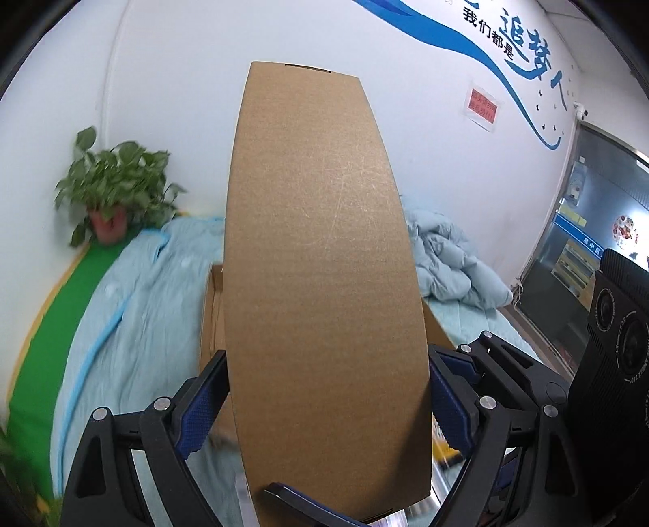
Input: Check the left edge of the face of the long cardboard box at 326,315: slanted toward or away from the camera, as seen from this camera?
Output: Toward.
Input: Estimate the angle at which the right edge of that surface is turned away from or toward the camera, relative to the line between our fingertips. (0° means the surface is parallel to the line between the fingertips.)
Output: 14° away.
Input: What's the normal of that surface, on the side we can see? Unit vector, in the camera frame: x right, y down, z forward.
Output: [0.26, -0.30, -0.92]
